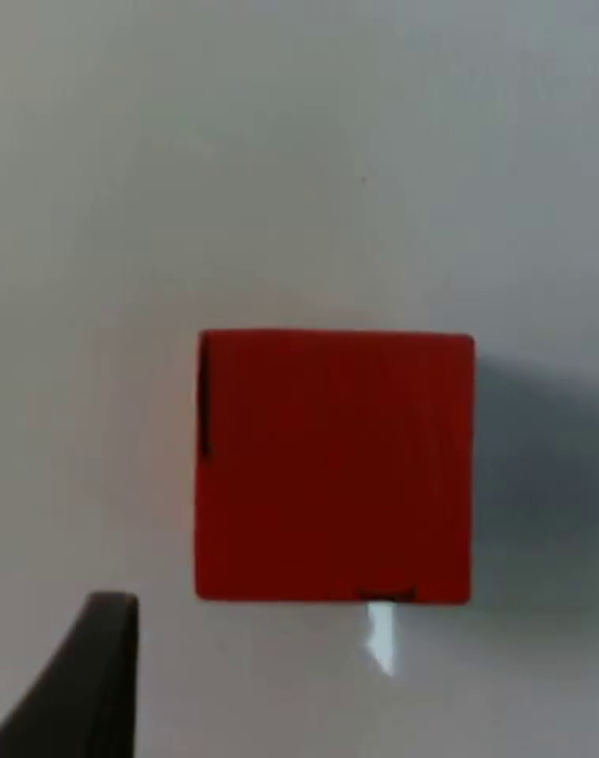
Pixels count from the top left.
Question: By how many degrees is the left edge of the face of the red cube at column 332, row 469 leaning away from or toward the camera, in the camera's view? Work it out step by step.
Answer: Normal (right, down, forward): [0.07, -0.05, -1.00]
Result: Toward by 6 degrees.

